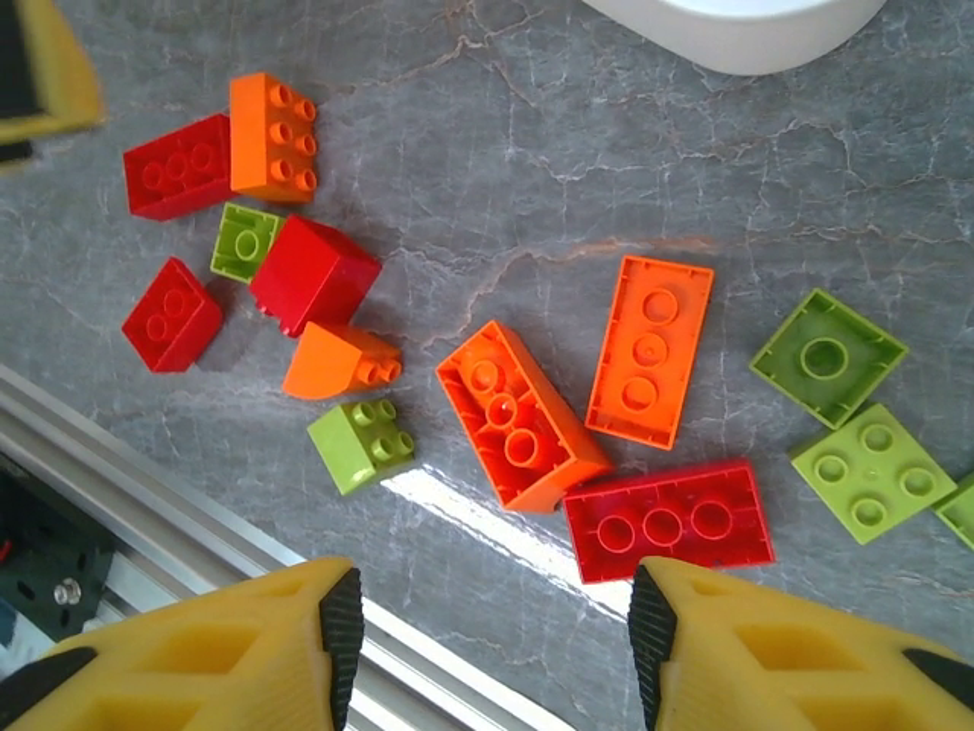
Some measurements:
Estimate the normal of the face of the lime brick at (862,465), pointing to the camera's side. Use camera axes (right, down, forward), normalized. [-0.40, 0.01, -0.92]
